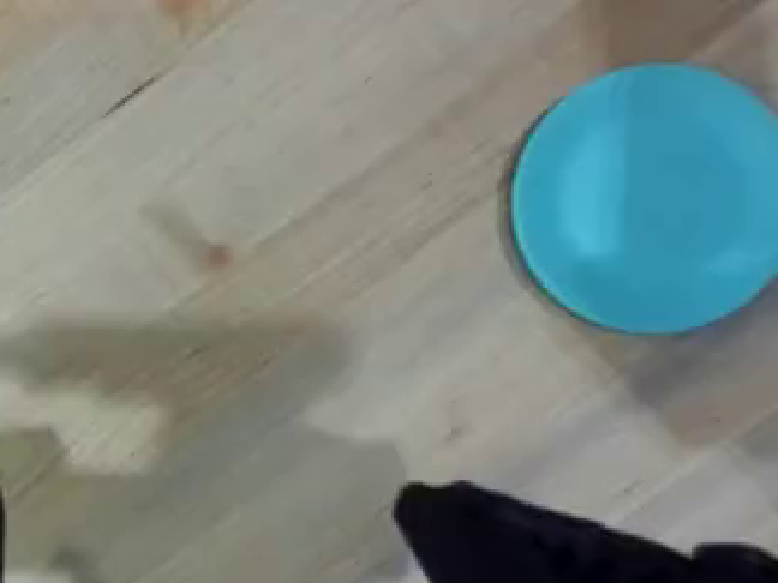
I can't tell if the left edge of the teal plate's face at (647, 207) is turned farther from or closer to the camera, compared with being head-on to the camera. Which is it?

Closer

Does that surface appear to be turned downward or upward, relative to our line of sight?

Up

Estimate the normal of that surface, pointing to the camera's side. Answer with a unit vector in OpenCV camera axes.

x=0.29, y=-0.15, z=-0.94

